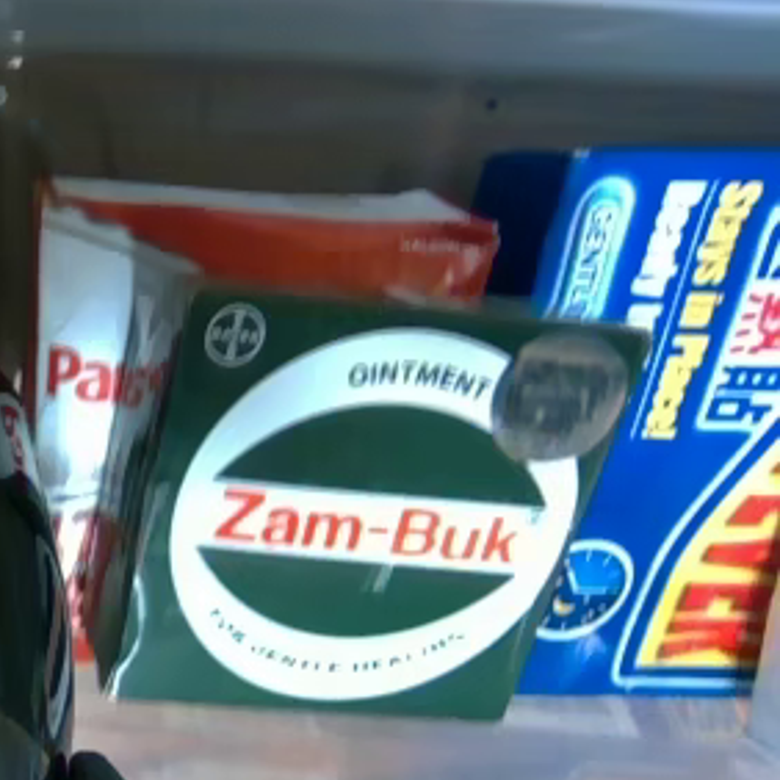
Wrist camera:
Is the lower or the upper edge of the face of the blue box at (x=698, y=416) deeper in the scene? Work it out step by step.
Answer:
Normal (right, down, forward): x=0.39, y=0.29, z=-0.87
Result: lower
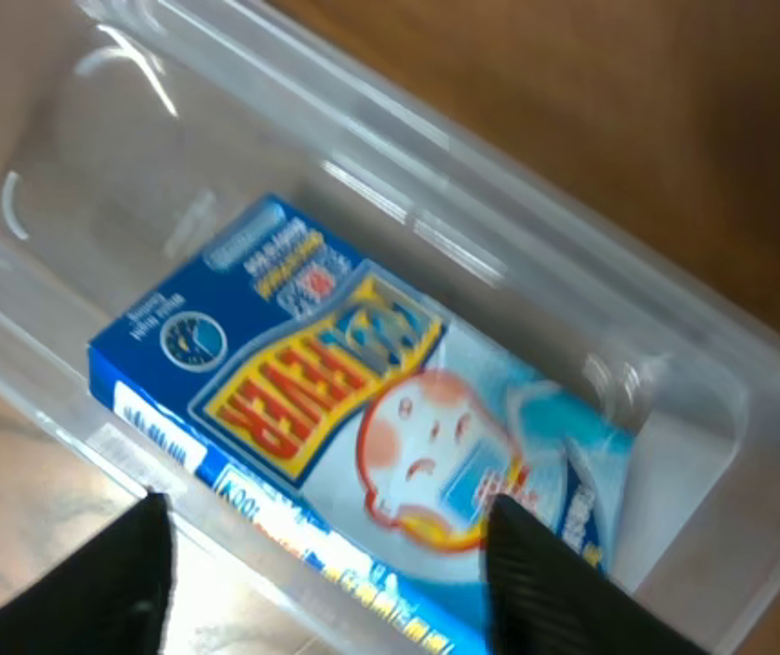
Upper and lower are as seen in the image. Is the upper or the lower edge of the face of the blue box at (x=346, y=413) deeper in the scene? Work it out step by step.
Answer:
Normal (right, down, forward): x=0.35, y=-0.52, z=-0.78
Result: upper
